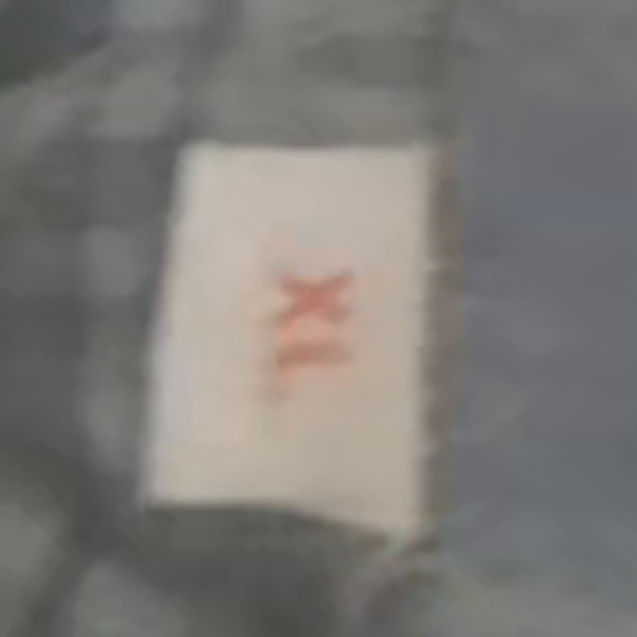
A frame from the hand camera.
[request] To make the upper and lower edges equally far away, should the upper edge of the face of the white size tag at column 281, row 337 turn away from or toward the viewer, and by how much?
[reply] Turn it away from the viewer by 13 degrees
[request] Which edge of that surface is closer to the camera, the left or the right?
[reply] The right edge
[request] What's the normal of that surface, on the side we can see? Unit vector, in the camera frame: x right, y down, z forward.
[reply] x=-0.42, y=0.20, z=-0.88
